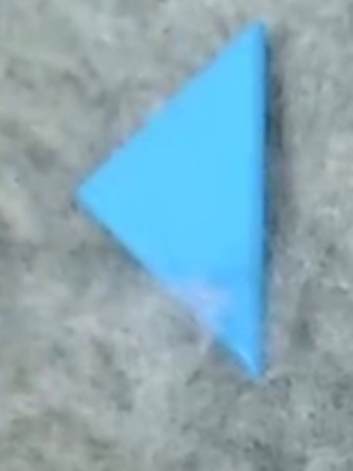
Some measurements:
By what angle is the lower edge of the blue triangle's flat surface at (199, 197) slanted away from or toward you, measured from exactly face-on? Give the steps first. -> Normal (right, down, forward): [-0.08, -0.19, -0.98]
Result: Toward by 13 deg.
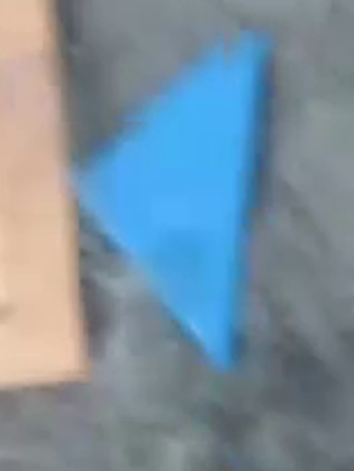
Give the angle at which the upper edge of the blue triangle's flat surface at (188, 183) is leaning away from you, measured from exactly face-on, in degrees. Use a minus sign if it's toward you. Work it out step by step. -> Normal (right, down, forward): [0.01, -0.03, -1.00]
Result: 4
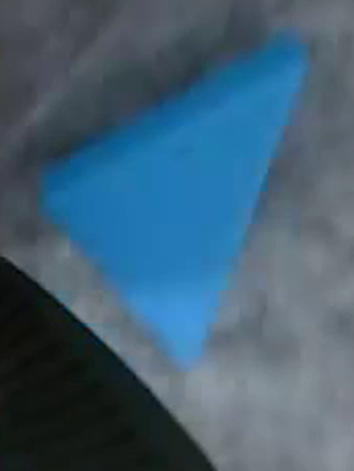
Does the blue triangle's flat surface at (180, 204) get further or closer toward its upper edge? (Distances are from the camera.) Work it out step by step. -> Normal (right, down, forward): [0.18, 0.63, -0.76]
Result: Closer.
